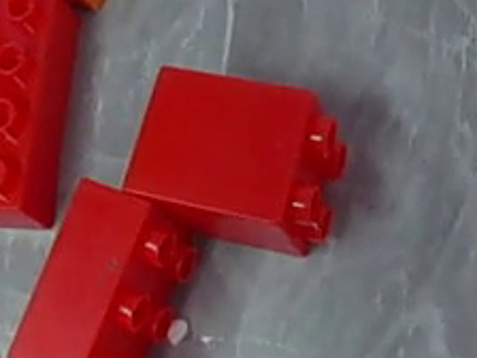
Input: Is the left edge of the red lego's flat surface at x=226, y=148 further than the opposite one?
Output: yes
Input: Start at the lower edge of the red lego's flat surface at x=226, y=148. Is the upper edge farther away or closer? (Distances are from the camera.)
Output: farther away
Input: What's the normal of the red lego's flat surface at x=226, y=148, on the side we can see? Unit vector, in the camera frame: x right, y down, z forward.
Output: [-0.25, -0.31, -0.92]
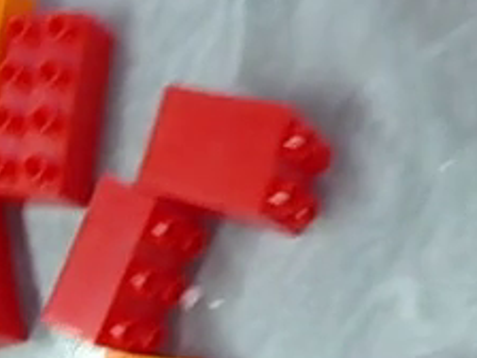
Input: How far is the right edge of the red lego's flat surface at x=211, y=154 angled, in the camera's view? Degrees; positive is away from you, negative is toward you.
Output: -24
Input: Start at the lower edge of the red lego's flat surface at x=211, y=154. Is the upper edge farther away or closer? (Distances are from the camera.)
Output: farther away
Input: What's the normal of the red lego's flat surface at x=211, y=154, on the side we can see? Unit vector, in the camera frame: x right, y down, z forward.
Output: [-0.37, -0.25, -0.89]
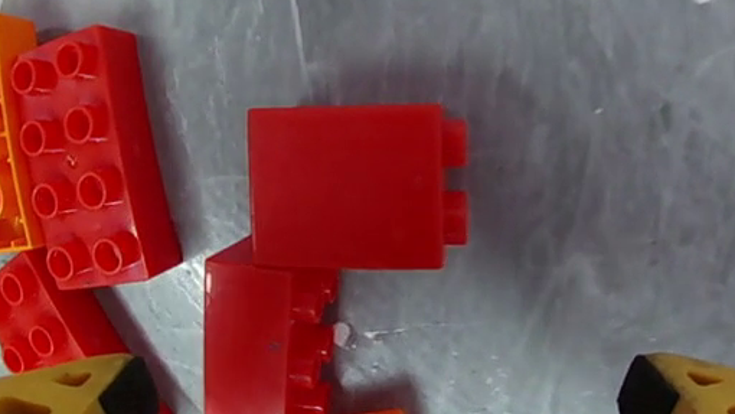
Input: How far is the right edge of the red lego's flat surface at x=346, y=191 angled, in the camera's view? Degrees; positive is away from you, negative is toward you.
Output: -11
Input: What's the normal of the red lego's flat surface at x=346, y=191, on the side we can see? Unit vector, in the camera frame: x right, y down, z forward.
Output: [-0.15, 0.14, -0.98]
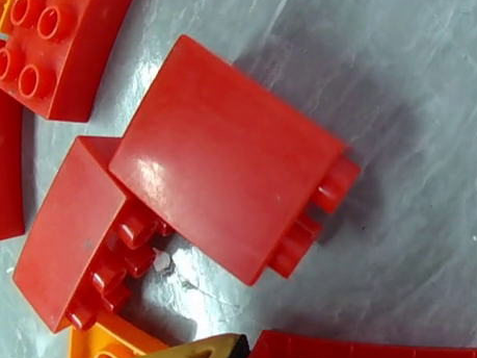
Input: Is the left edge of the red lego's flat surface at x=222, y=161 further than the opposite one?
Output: yes
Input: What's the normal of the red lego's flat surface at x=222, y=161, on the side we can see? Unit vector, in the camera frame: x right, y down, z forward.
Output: [-0.32, 0.07, -0.94]
